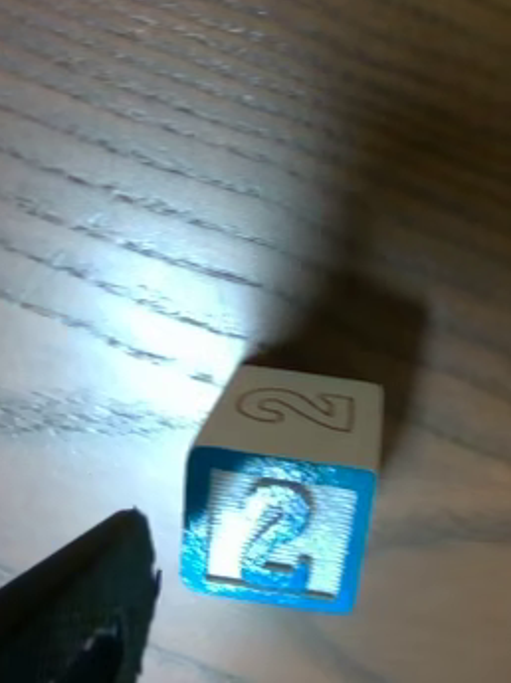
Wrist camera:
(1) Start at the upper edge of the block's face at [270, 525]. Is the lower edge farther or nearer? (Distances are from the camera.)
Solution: farther
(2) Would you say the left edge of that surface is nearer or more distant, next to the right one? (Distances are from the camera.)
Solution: more distant
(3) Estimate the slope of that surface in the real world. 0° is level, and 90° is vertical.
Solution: 4°
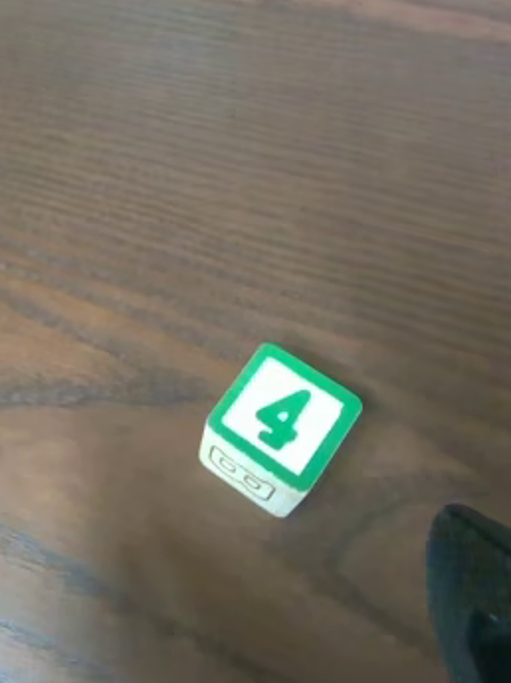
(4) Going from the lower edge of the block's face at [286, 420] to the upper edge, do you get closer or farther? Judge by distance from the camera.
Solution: farther
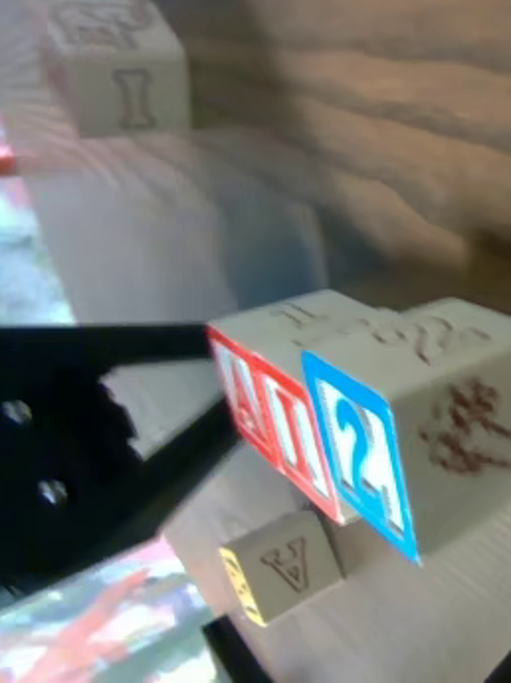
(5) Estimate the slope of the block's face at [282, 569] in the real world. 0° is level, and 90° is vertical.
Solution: 90°
